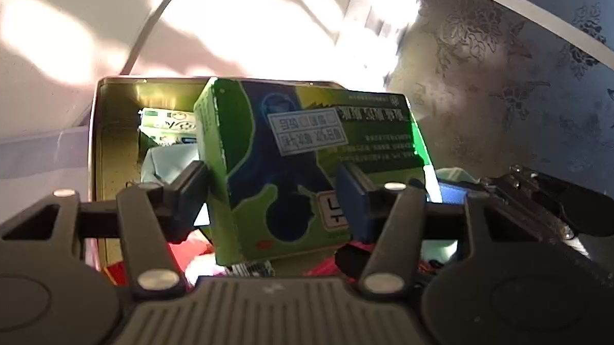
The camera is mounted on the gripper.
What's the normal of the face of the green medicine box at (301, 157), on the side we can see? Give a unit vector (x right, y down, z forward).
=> [0.50, -0.35, -0.80]
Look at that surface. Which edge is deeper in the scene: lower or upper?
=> Upper
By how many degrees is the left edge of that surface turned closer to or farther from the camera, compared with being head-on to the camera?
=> Closer by 32 degrees
